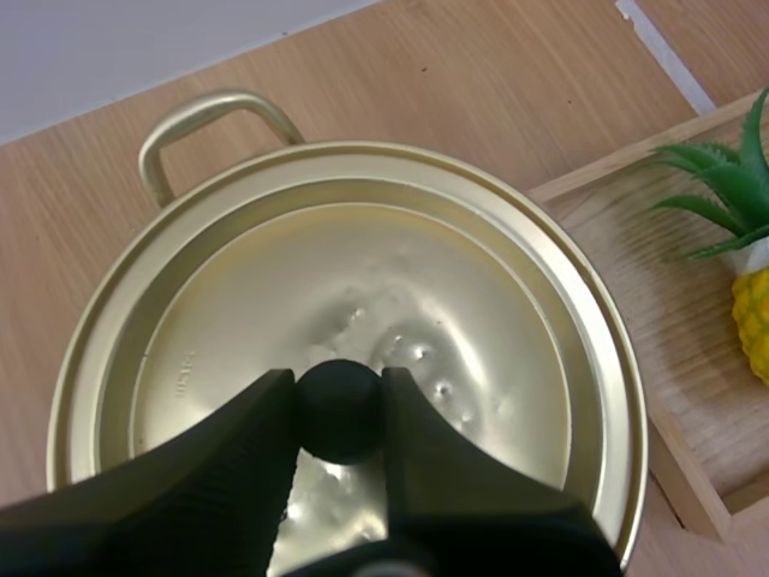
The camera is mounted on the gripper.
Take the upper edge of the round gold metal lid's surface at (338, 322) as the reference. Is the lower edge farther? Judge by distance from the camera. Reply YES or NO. NO
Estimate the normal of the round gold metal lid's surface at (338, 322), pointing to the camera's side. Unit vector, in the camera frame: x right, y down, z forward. x=-0.01, y=-0.27, z=-0.96
